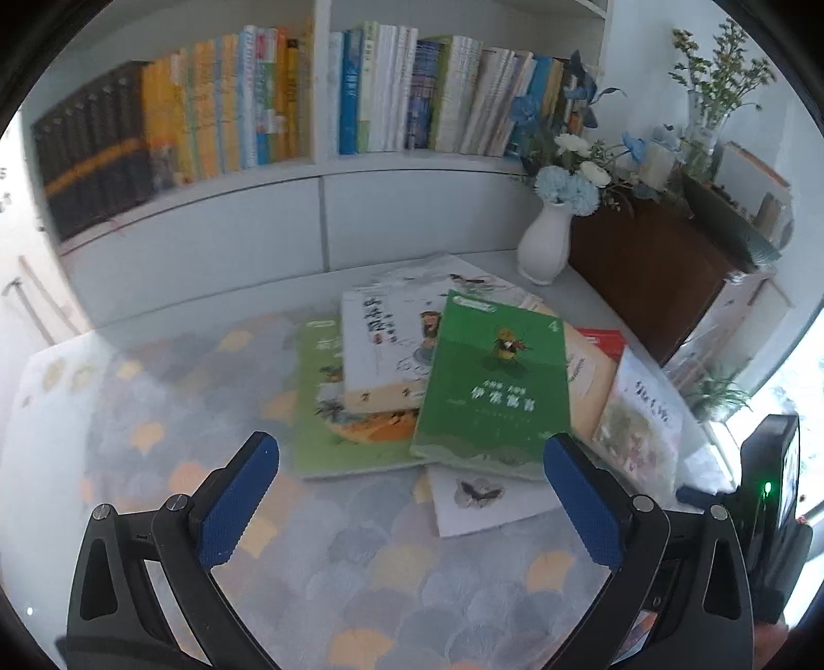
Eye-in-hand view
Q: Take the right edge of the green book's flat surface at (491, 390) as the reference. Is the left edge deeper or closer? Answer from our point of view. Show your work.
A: Normal (right, down, forward): x=0.11, y=-0.64, z=-0.76
Result: closer
